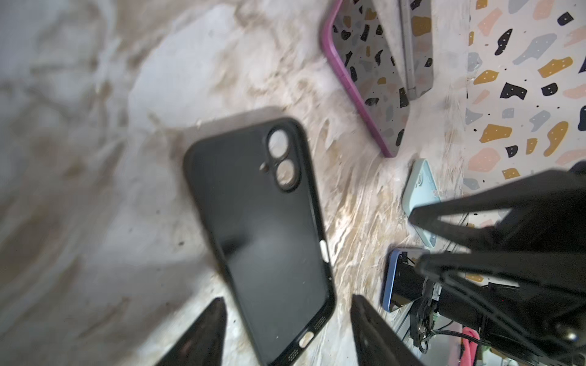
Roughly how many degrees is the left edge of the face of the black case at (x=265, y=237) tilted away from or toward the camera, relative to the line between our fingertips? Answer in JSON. {"direction": "toward", "degrees": 38}
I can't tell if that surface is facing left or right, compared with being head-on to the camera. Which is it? Right.
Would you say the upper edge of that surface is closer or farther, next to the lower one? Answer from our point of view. Closer.
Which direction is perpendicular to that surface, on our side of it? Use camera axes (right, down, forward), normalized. [0.65, 0.08, -0.76]
